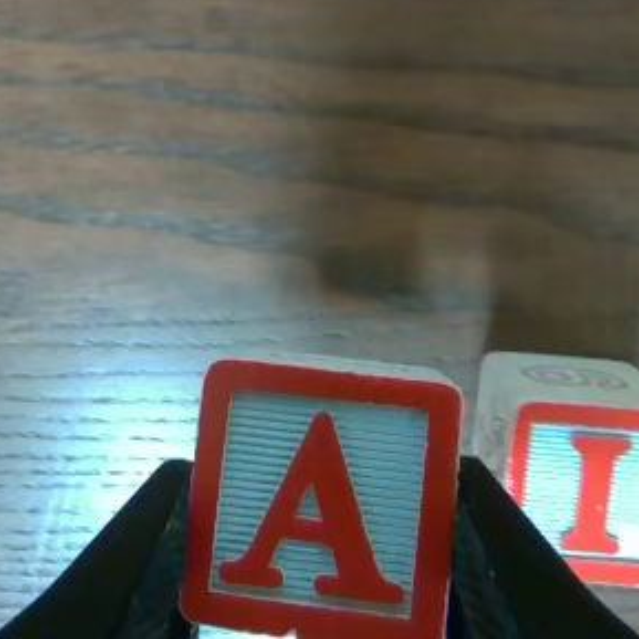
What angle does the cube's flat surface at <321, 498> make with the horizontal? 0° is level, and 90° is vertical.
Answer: 14°.
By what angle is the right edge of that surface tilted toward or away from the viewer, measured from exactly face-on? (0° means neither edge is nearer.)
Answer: Toward by 3°.
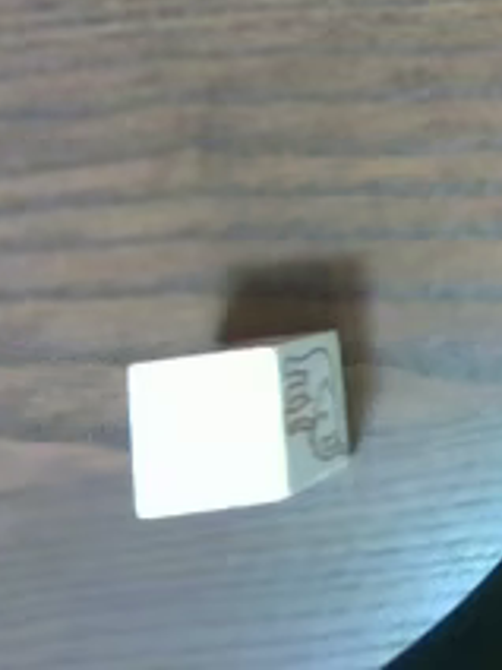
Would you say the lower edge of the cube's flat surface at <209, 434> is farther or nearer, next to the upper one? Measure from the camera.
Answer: Farther.
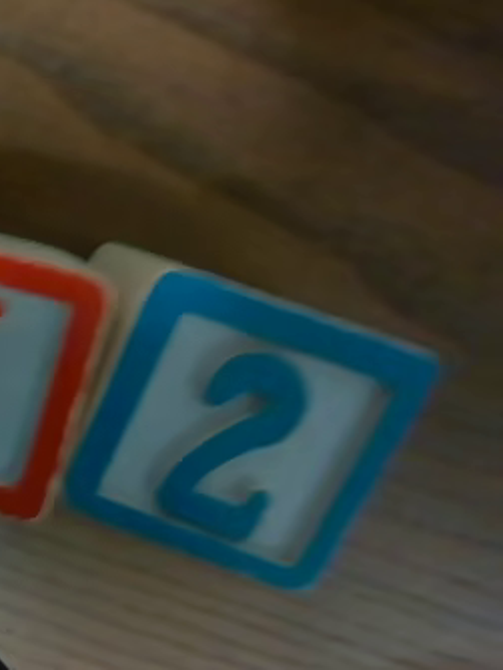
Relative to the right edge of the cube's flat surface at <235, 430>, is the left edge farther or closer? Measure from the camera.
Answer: Closer.
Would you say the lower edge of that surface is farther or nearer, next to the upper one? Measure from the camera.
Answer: Farther.
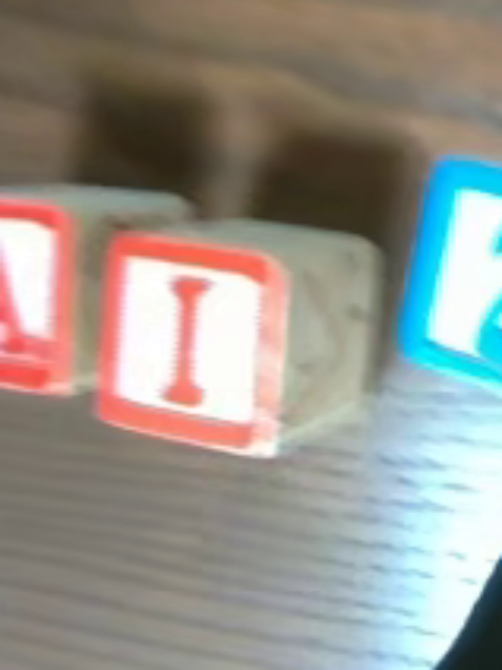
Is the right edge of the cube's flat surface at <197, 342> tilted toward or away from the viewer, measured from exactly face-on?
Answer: Toward.
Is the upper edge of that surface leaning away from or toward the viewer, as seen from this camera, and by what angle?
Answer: Toward by 11°.
